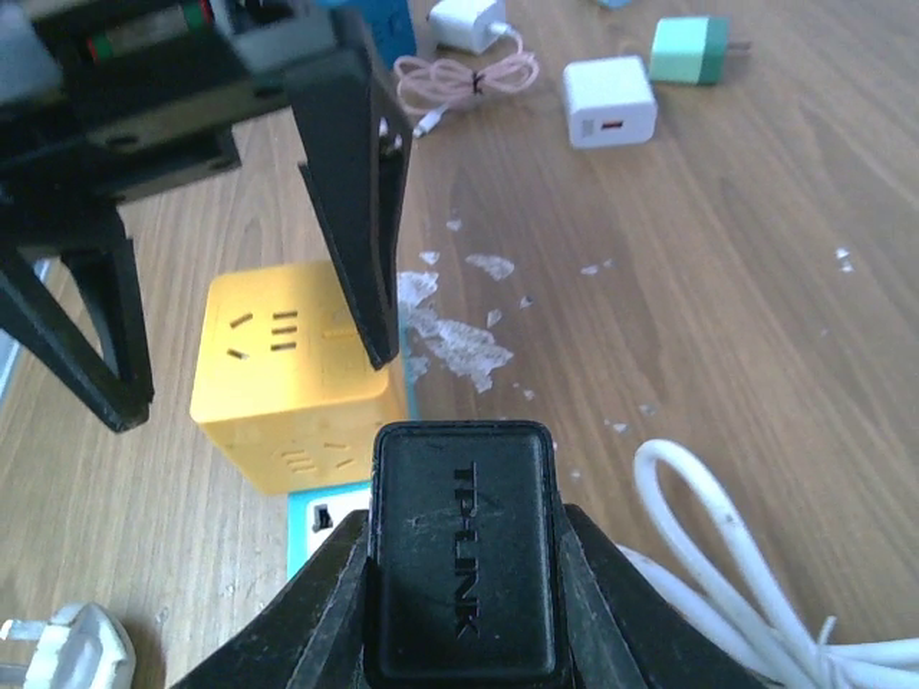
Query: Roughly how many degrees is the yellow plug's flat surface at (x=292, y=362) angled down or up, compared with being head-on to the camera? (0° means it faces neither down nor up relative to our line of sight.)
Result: up by 35 degrees
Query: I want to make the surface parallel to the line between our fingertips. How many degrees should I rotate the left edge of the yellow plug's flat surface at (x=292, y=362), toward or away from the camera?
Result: turn it toward the camera by 3 degrees
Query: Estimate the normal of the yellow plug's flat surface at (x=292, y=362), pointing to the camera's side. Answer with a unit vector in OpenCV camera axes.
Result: x=-0.06, y=-0.57, z=-0.82
